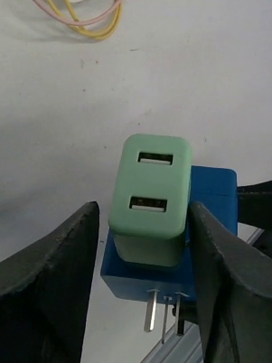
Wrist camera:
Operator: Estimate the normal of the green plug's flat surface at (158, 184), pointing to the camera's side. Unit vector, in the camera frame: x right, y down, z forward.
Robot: x=-0.13, y=-0.29, z=-0.95
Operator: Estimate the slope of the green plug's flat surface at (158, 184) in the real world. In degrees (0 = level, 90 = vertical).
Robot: 57 deg.
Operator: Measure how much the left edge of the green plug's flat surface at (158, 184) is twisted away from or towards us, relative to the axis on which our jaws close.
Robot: Away from us by 4 deg.
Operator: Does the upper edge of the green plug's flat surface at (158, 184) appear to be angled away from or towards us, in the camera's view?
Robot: Away from us.
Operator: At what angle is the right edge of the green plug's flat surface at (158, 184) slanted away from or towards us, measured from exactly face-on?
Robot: Towards us by 4 deg.
